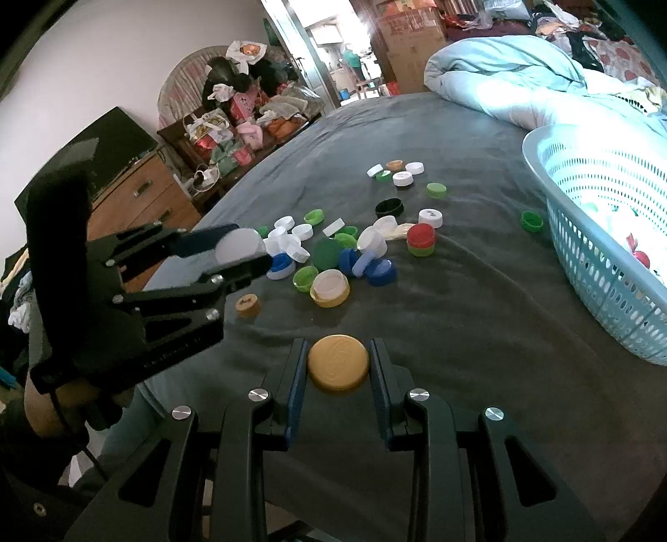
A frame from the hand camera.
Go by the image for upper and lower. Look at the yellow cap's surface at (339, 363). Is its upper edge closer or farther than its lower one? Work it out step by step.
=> Normal (right, down, forward): [-0.03, -0.74, -0.67]
Result: Farther
